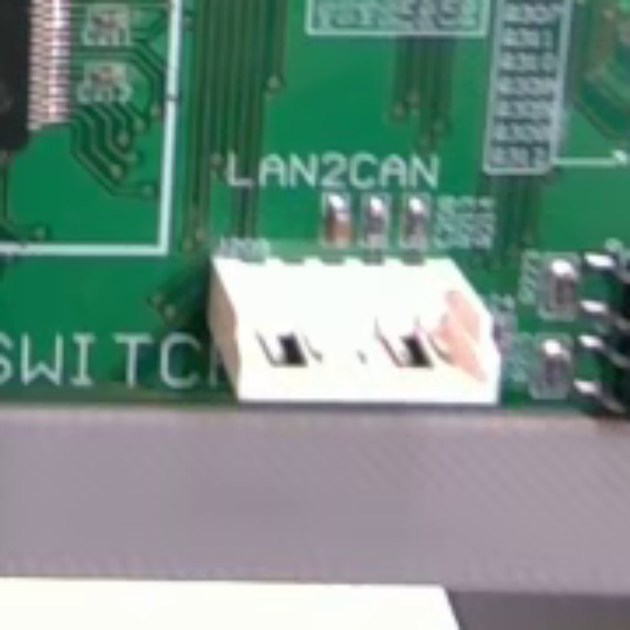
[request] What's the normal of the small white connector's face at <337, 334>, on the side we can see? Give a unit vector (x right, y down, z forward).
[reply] [0.24, -0.47, -0.85]
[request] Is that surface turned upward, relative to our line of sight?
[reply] Yes
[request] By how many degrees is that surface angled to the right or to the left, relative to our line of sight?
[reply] 17 degrees right
